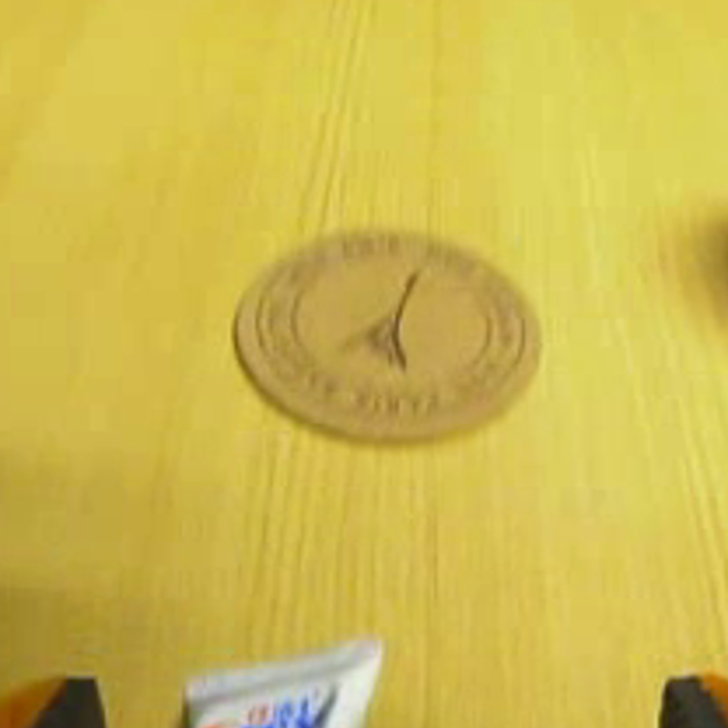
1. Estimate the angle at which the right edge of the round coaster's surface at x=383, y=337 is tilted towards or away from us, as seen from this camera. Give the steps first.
Normal (right, down, forward): [0.08, -0.64, -0.77]
Result: away by 7 degrees
